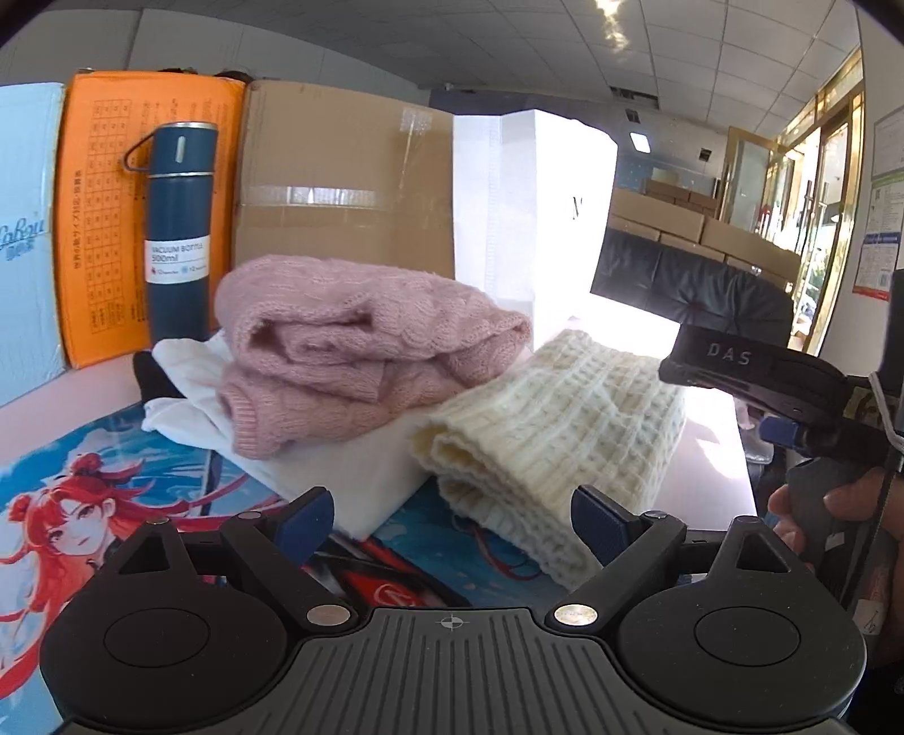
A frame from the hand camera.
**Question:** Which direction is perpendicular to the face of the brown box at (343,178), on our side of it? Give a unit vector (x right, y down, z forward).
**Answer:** x=0.62, y=0.37, z=-0.69

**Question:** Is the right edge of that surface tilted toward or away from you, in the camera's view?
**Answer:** away

